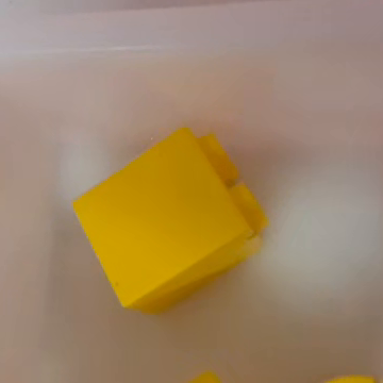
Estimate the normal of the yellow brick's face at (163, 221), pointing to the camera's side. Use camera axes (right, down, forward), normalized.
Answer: [-0.22, -0.18, -0.96]
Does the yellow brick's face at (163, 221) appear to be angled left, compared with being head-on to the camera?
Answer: Yes
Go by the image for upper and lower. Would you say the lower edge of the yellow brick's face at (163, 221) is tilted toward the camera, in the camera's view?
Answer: Yes
